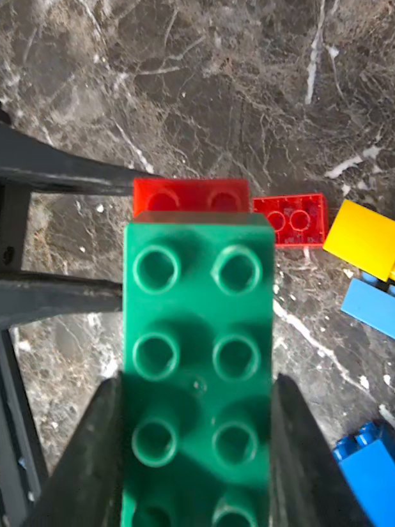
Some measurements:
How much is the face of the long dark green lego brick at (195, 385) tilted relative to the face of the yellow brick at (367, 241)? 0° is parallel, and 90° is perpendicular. 28 degrees
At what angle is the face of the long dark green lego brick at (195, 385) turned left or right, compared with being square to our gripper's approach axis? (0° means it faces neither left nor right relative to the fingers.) right by 2 degrees
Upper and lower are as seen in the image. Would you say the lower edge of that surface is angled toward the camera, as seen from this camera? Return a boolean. false
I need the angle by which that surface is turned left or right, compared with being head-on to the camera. right by 2 degrees
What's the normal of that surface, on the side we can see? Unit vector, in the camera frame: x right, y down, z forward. [0.04, 0.07, -1.00]
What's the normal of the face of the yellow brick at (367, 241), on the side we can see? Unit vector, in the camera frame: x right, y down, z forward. [-0.41, -0.07, -0.91]
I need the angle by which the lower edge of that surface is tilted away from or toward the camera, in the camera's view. toward the camera by 7 degrees
